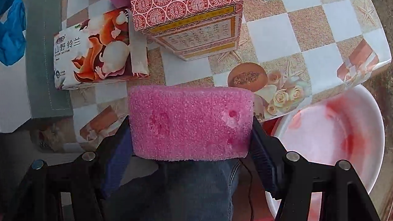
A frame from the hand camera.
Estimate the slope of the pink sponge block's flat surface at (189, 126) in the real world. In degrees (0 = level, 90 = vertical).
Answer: 12 degrees
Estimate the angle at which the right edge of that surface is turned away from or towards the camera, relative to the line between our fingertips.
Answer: Towards by 1 degree
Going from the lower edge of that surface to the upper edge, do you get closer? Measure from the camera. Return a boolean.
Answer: True
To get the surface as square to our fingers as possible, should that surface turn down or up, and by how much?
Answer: Turn it down by 16 degrees
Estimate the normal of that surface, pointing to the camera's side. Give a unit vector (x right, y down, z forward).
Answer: x=0.02, y=0.20, z=-0.98
